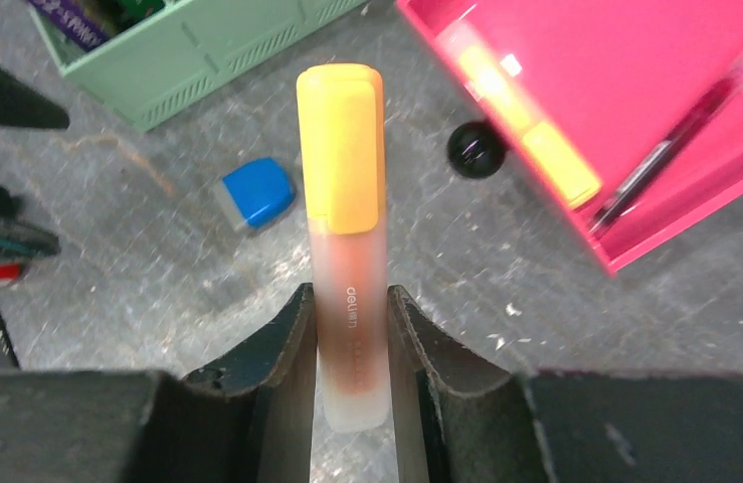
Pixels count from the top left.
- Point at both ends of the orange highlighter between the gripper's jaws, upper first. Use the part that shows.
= <341, 64> and <355, 431>
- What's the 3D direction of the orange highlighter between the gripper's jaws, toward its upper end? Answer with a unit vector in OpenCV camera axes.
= [-0.02, -0.94, -0.33]
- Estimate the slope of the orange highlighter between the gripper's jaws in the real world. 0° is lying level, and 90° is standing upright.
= 29 deg.
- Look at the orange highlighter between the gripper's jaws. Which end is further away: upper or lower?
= Lower.
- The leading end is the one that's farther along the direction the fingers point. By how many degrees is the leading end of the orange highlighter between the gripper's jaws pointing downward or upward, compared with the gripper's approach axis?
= 59 deg up.
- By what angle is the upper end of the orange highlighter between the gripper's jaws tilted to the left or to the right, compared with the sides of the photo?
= 2 deg left.
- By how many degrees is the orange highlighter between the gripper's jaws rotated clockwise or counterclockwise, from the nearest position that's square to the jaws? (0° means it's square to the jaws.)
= 2 deg CCW.
